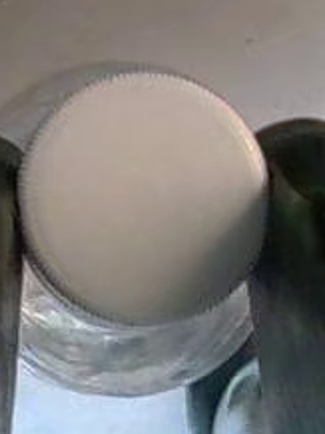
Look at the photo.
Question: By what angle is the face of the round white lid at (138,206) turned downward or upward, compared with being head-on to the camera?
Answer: Up by 3°.

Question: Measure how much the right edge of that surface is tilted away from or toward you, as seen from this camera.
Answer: Away by 5°.

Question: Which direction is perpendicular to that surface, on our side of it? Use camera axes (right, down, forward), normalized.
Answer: (0.11, -0.04, -0.99)

